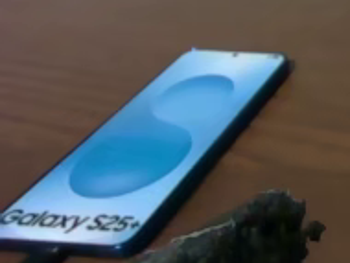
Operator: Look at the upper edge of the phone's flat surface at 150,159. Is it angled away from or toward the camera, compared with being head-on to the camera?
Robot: Away
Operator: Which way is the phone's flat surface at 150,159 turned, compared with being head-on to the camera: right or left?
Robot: Left
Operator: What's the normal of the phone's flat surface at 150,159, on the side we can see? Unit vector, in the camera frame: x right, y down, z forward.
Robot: x=-0.33, y=-0.76, z=-0.56
